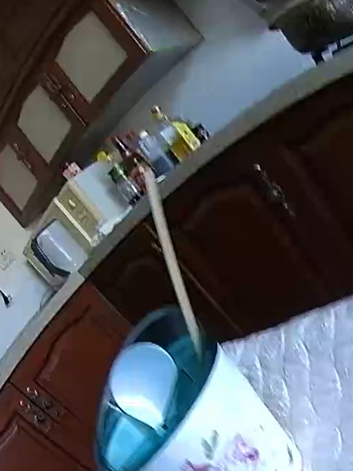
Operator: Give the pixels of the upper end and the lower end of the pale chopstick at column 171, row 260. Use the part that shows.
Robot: column 146, row 165 and column 202, row 355
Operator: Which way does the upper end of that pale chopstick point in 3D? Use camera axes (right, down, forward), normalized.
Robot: (-0.31, -0.95, -0.02)
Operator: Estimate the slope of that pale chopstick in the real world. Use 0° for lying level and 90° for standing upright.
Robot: 66°
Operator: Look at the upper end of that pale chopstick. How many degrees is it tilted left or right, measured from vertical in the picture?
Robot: left by 16°
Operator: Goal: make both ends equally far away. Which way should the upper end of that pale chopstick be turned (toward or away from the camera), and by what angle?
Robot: turn it away from the camera by 5°
